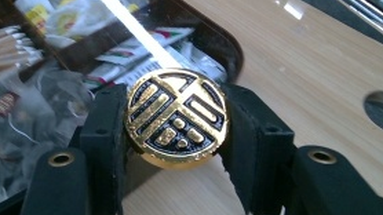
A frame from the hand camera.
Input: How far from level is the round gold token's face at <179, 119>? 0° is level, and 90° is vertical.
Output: 7°.
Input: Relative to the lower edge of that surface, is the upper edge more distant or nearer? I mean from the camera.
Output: More distant.
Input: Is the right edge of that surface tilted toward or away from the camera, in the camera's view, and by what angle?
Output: 3° away from the camera.
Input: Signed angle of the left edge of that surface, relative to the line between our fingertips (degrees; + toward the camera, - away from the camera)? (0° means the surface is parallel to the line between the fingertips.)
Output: -3
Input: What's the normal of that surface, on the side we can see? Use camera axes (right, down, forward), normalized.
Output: (0.08, -0.44, -0.89)
